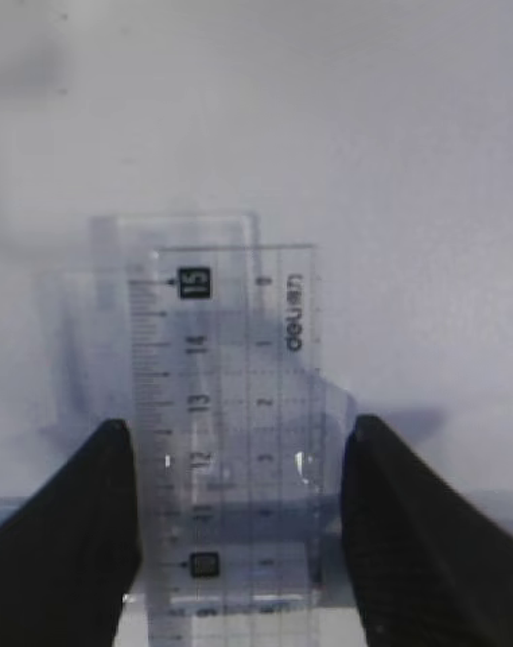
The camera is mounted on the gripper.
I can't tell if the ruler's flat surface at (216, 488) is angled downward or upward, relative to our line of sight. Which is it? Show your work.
Normal (right, down, forward): x=0.11, y=0.30, z=-0.95
Result: downward
